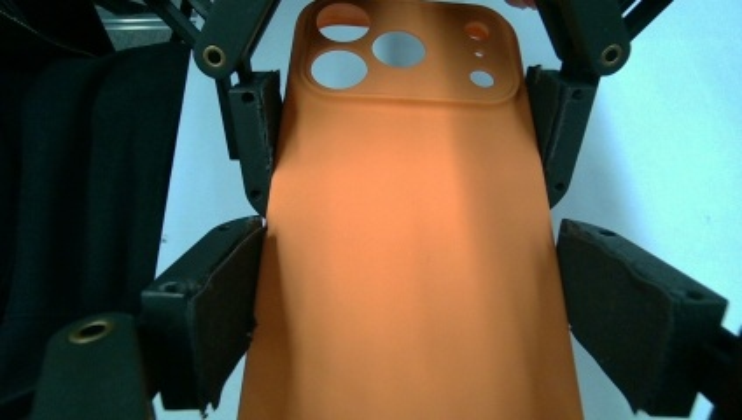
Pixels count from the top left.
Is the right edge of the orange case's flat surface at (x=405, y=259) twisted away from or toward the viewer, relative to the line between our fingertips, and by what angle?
1 degree away.
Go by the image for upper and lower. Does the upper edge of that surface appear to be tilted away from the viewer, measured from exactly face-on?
Yes.
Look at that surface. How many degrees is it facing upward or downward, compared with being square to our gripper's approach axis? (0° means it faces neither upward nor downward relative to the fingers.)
37 degrees up.
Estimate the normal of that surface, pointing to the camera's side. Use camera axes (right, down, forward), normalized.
[0.03, -0.32, -0.95]
